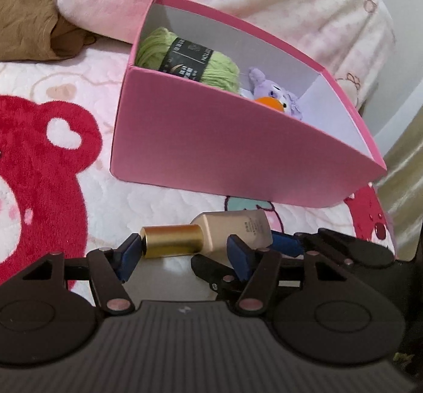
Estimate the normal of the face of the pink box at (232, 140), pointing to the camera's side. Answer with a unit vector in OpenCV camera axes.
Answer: x=0.08, y=0.90, z=-0.43
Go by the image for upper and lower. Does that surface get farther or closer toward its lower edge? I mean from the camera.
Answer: farther
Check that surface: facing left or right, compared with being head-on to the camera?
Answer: right
